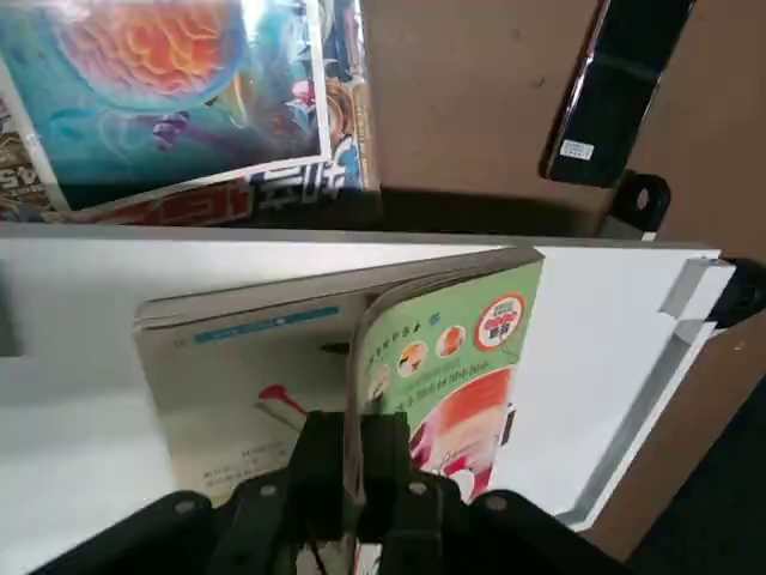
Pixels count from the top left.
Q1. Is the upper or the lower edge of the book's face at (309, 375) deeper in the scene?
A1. the lower edge

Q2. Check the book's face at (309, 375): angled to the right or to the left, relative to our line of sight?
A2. to the right

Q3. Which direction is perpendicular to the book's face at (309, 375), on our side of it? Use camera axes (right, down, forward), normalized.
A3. [0.33, 0.49, -0.81]

